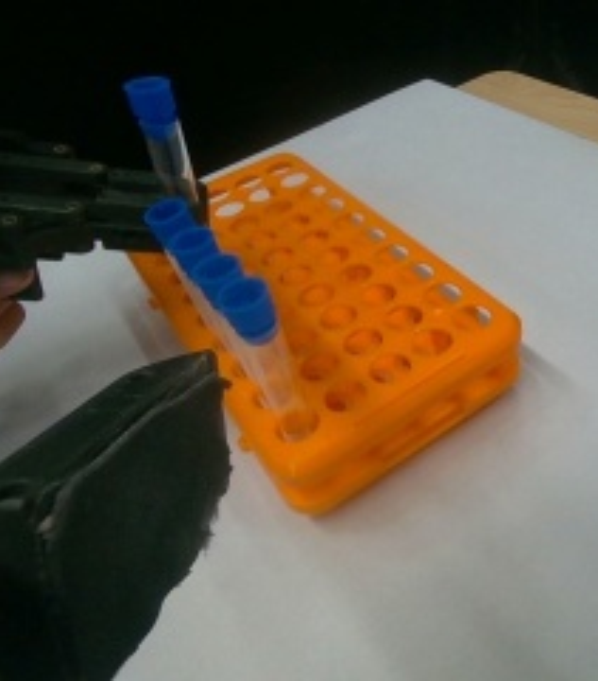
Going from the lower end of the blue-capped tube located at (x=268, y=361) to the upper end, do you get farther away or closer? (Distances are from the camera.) Closer.
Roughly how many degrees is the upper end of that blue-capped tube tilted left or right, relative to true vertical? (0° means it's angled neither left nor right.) Right by 2°.
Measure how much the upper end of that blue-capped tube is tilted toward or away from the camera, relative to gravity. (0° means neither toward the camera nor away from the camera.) Toward the camera by 6°.
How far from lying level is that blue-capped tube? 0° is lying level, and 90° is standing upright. 84°.
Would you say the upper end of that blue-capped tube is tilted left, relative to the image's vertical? Yes.
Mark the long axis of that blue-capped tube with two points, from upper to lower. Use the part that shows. (x=235, y=280) and (x=301, y=439)
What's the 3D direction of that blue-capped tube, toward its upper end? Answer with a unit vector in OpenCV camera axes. [-0.22, -0.66, -0.72]
